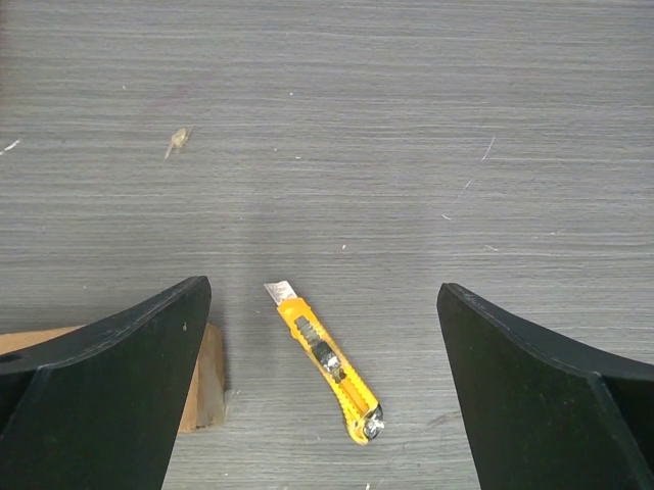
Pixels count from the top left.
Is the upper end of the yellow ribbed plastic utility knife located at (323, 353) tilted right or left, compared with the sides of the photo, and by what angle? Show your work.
Ends: upper (272, 280); lower (378, 434)
Result: left by 35°

